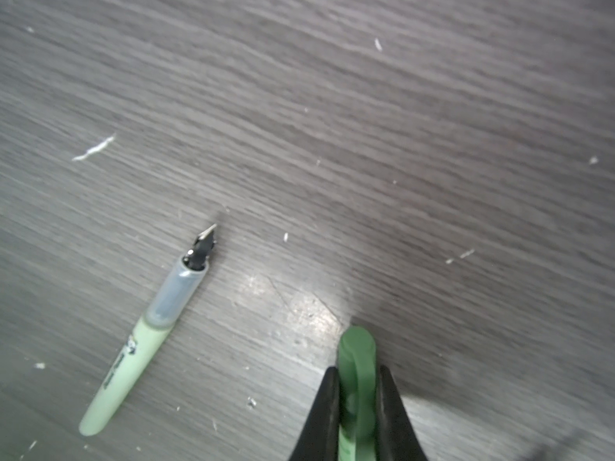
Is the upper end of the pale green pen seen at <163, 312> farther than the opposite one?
No.
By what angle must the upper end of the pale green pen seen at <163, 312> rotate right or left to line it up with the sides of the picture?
Turn it left by 33 deg.
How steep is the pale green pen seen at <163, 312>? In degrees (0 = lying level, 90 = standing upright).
2 deg.
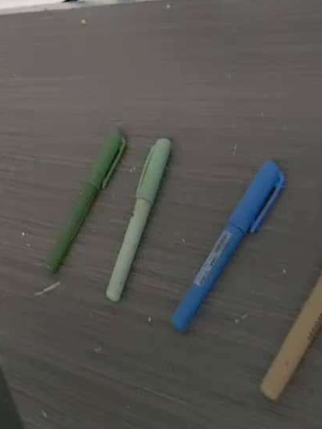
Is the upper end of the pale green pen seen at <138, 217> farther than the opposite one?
Yes.
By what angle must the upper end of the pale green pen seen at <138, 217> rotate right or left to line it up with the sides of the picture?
Turn it left by 18 deg.
